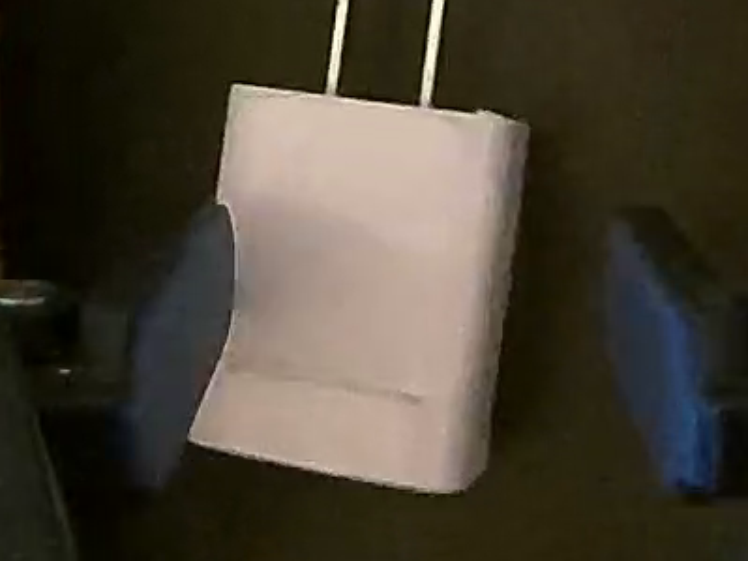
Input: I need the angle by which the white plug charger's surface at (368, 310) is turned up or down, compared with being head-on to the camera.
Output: down by 9 degrees
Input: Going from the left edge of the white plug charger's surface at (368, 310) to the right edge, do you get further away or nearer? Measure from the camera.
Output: nearer
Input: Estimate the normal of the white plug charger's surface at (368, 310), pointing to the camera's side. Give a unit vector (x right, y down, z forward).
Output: x=-0.24, y=0.13, z=-0.96
